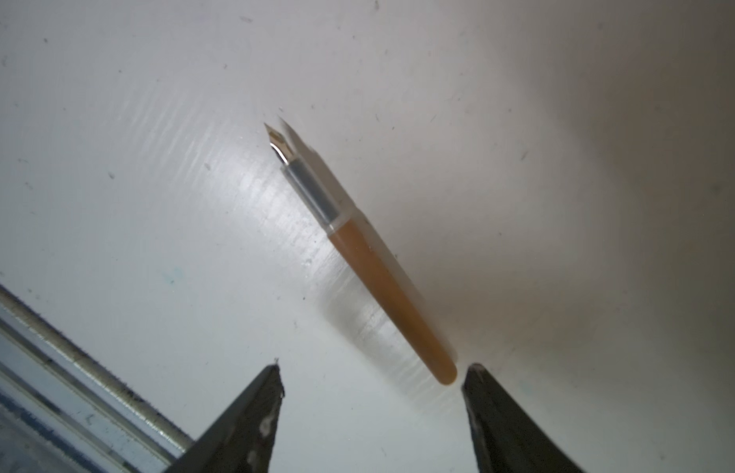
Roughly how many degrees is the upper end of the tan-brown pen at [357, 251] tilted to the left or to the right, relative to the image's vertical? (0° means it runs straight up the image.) 36° left.
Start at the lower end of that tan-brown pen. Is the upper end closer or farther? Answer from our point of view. Closer.
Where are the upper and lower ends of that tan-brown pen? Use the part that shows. [265, 125] and [453, 381]
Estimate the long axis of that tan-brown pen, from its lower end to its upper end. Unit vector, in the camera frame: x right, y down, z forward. (-0.60, -0.78, -0.14)
